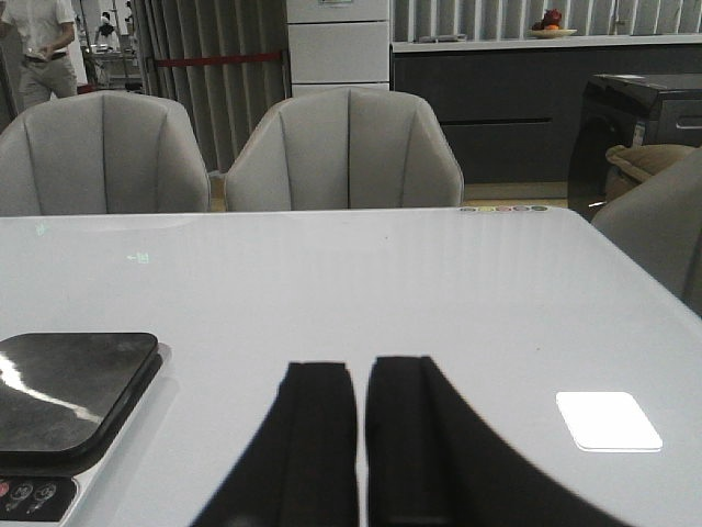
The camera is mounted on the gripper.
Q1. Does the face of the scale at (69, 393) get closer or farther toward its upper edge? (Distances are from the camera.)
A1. Farther.

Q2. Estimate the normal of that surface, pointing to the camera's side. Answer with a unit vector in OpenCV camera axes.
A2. (-0.03, -0.91, -0.41)

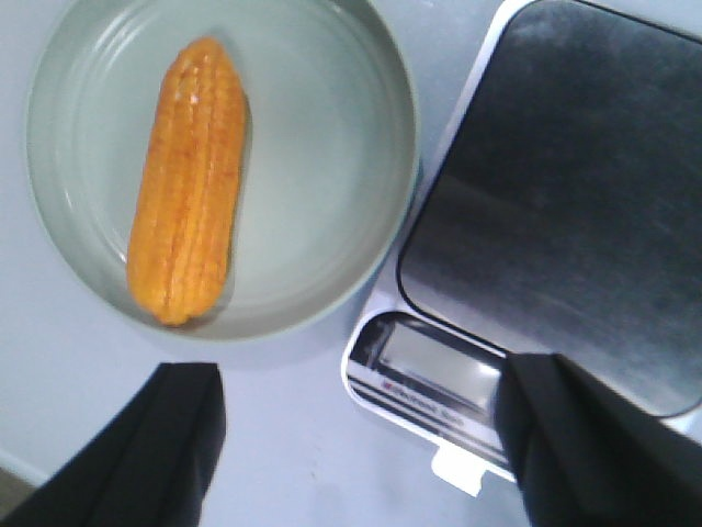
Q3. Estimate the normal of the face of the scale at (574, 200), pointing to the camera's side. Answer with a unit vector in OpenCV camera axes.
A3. (-0.17, 0.11, -0.98)

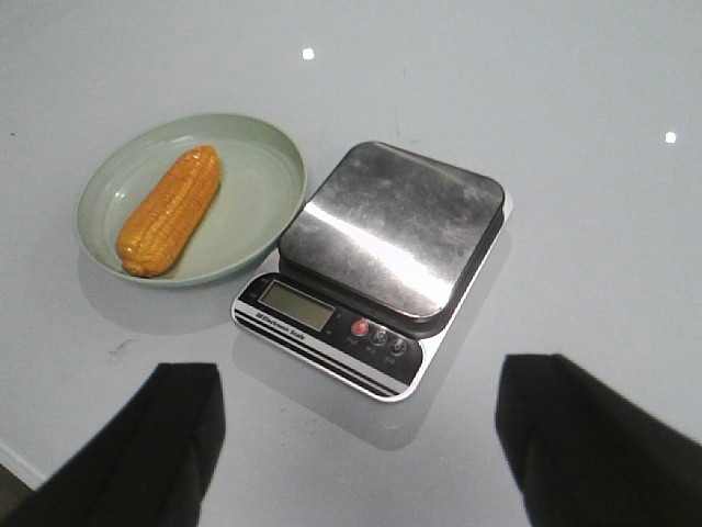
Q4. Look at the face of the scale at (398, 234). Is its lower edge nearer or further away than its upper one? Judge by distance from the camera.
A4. Nearer.

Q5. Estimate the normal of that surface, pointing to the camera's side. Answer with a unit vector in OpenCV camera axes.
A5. (-0.09, -0.59, -0.80)

